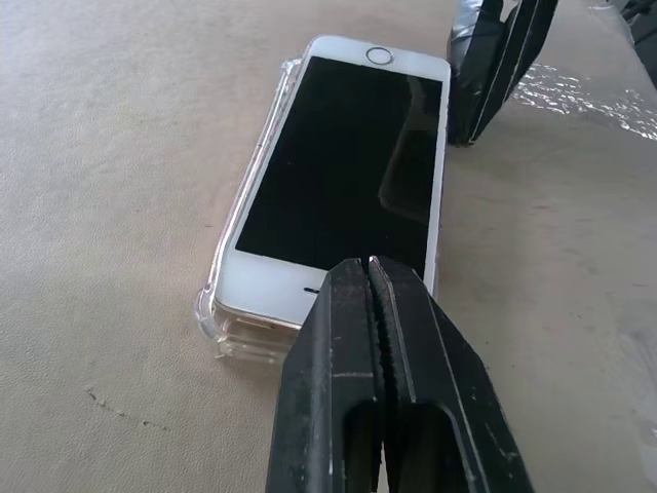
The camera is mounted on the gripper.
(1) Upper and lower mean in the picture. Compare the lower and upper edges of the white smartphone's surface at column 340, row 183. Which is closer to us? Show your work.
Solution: Normal (right, down, forward): [0.10, -0.51, -0.85]
Result: the lower edge
